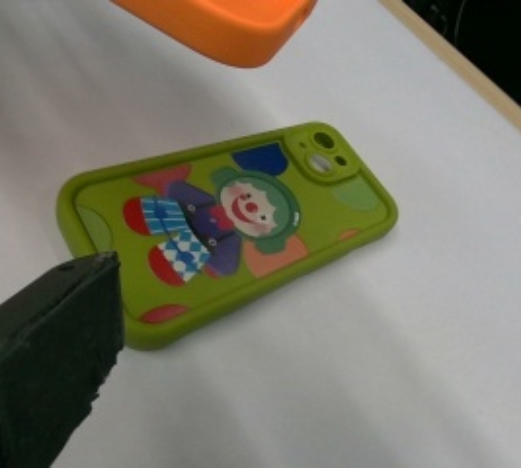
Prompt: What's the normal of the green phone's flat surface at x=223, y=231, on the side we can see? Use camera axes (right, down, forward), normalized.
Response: x=0.31, y=-0.53, z=-0.79

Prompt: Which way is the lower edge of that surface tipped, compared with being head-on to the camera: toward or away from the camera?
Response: toward

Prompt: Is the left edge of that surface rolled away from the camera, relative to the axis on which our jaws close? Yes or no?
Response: no

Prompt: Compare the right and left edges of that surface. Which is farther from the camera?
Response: right

